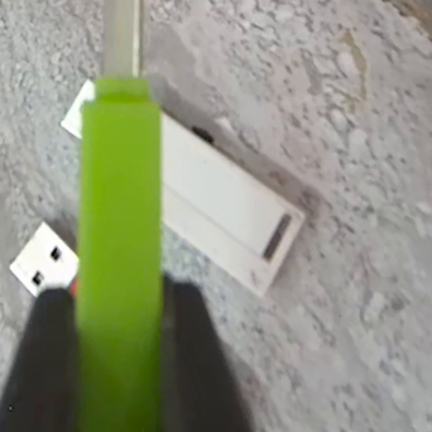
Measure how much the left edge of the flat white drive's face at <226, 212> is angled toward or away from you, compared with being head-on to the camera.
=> 6° away from me.
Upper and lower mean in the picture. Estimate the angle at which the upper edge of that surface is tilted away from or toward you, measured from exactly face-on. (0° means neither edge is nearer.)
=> 1° toward me.
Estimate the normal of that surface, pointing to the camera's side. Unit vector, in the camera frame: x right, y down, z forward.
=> (-0.12, 0.02, -0.99)
